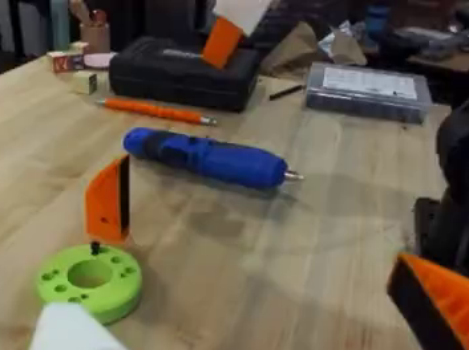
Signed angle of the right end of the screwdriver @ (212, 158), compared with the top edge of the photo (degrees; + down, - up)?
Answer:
14
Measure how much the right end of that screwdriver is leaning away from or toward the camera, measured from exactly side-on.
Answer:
toward the camera by 19°
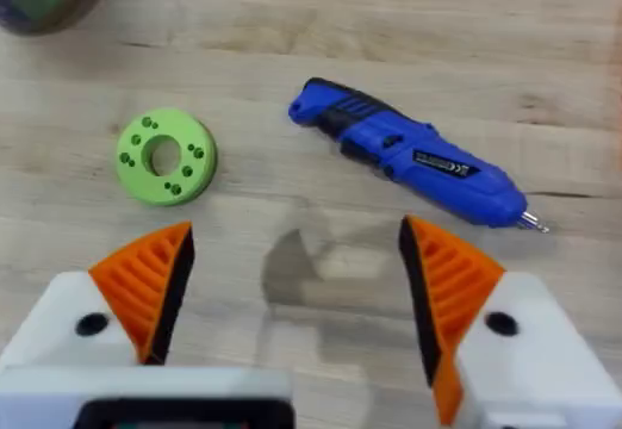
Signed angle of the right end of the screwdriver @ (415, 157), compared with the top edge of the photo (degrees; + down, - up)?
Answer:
30
